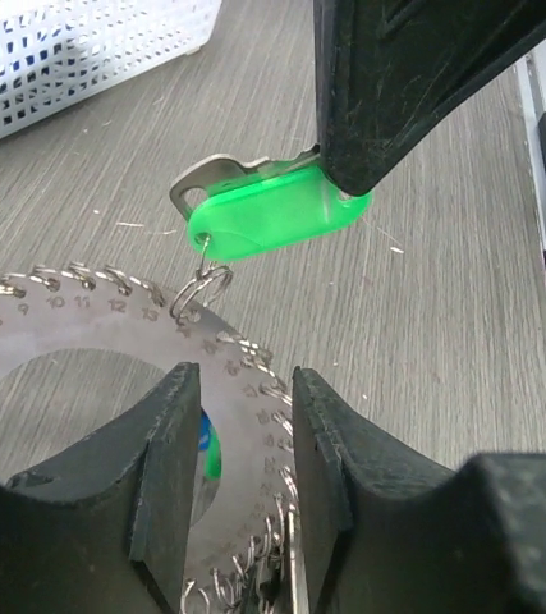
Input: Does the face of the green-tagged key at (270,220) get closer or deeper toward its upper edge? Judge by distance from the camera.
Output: Closer.
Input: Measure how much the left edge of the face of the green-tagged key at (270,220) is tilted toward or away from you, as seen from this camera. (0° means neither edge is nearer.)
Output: 12 deg toward.
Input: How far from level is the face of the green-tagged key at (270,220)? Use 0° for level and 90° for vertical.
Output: 75 deg.
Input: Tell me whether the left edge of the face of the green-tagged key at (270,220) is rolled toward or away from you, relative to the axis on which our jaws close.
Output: Toward.
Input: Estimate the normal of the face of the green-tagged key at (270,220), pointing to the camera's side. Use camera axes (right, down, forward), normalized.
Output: x=0.18, y=0.61, z=-0.78
